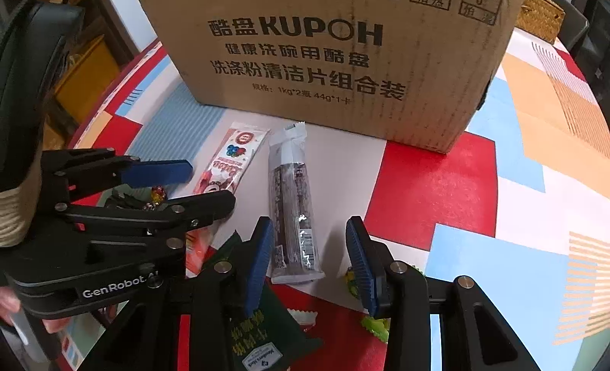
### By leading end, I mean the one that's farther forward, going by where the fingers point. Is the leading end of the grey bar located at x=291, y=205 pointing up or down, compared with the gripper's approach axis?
Up.

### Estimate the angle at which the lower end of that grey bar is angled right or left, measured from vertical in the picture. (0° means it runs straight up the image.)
Right by 5°.

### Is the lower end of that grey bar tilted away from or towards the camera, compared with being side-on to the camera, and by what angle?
Towards by 23°.

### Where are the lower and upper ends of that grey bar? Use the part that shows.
x=299, y=286 and x=284, y=123

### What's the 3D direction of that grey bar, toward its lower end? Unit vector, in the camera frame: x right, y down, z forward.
(0.11, 0.90, -0.41)

